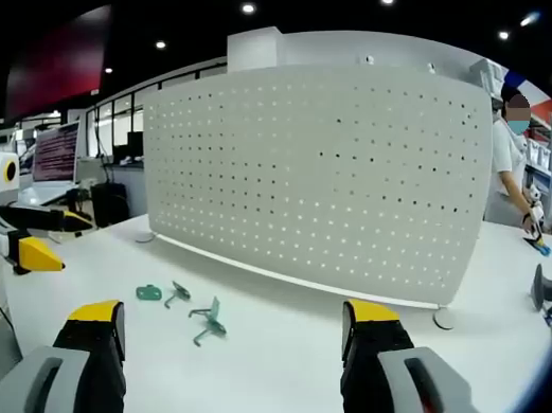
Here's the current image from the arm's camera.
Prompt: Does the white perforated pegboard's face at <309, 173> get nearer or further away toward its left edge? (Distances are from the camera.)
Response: further away

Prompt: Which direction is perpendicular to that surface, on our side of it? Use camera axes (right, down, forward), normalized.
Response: x=-0.36, y=0.25, z=-0.90

